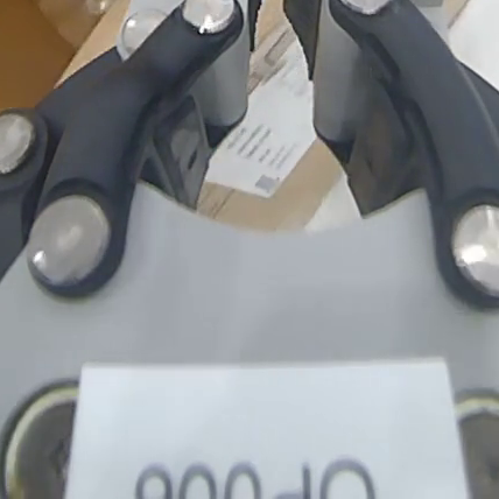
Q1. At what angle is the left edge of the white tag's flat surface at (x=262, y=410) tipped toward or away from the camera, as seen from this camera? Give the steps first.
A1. Normal (right, down, forward): x=-0.04, y=-0.26, z=-0.96
Result: away by 1°

